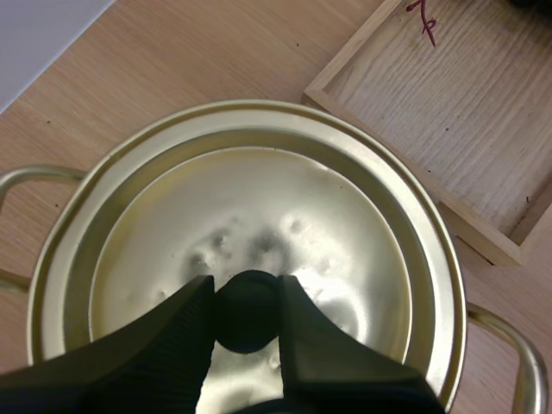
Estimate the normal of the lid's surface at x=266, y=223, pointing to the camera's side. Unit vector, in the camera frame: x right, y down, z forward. (-0.02, -0.08, -1.00)
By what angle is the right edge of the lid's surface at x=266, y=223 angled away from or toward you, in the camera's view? Toward by 3 degrees
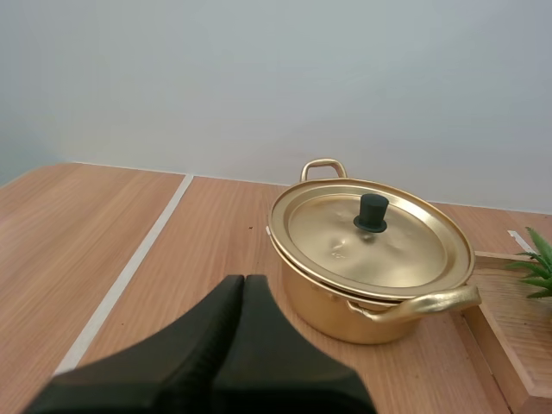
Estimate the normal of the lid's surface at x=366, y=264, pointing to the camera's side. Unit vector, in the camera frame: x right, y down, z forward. (0.07, -0.85, -0.52)
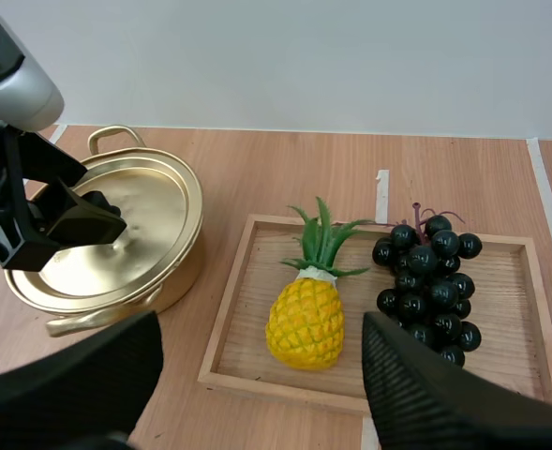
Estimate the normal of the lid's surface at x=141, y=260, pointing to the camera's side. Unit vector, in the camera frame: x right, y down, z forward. (-0.17, -0.56, -0.81)
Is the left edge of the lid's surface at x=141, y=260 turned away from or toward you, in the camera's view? Away
